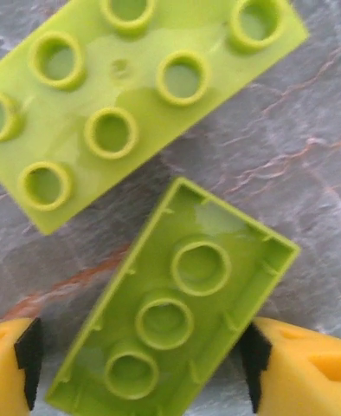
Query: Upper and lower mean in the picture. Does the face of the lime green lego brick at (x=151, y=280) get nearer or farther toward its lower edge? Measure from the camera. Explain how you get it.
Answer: Normal (right, down, forward): (0.09, 0.16, -0.98)
Result: Farther.
